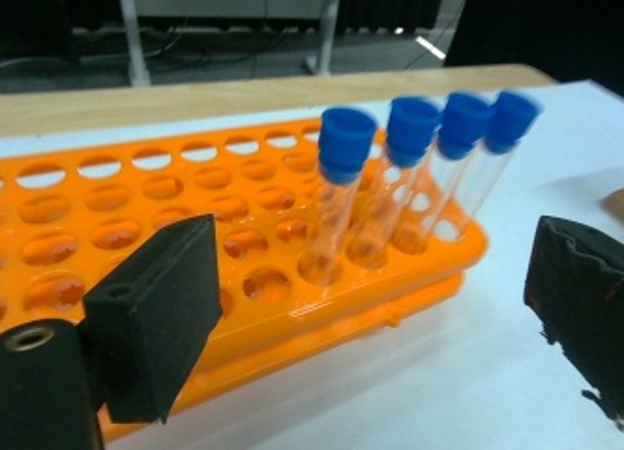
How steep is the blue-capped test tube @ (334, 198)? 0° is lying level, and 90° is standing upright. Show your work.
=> Ends: upper (353, 109); lower (315, 284)
Axis, lower to upper (right, down, forward): x=0.11, y=-0.64, z=-0.76
Up: x=0.13, y=-0.71, z=-0.69
Result: 85 degrees
